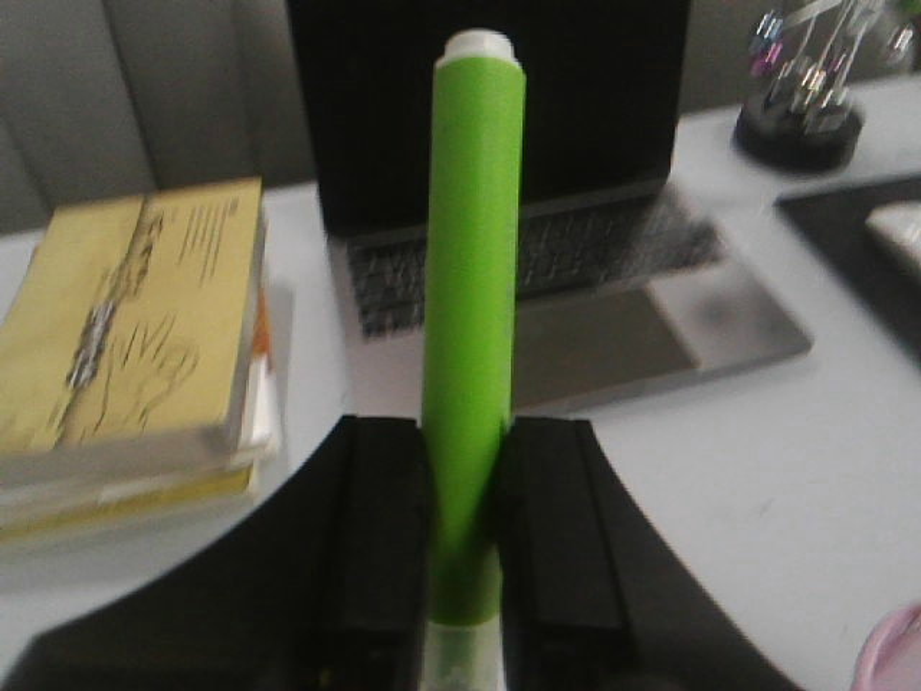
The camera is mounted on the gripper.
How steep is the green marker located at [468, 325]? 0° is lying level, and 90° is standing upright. 49°
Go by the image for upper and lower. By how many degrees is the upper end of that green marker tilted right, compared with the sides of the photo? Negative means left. 2
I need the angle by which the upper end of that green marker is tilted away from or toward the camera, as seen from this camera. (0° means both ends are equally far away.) 4° toward
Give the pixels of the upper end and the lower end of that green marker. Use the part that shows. [478, 30] and [457, 625]
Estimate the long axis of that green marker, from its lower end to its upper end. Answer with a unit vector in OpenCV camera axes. (0.03, -1.00, -0.09)
